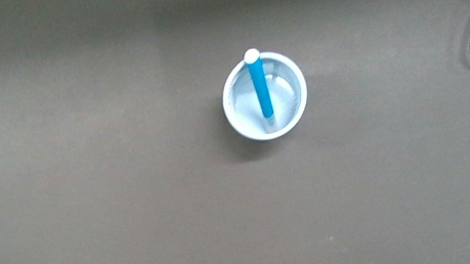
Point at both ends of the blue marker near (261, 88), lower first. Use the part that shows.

(272, 125) and (249, 49)

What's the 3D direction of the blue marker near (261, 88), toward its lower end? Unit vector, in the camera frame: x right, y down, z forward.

[0.27, 0.57, 0.78]

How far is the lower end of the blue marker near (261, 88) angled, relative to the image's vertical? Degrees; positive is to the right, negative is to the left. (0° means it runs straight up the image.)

16

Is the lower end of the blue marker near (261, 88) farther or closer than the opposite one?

farther

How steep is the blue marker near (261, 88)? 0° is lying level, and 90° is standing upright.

55°

